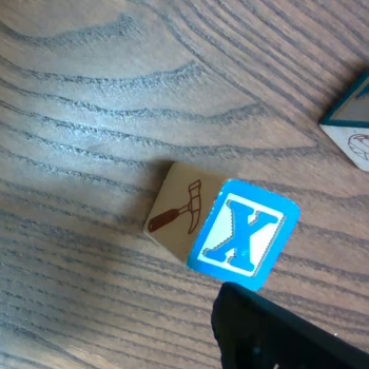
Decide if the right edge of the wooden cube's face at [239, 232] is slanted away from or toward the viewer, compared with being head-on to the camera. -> away from the viewer
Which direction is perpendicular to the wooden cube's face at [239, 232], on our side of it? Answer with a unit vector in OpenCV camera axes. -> x=0.49, y=0.21, z=-0.85
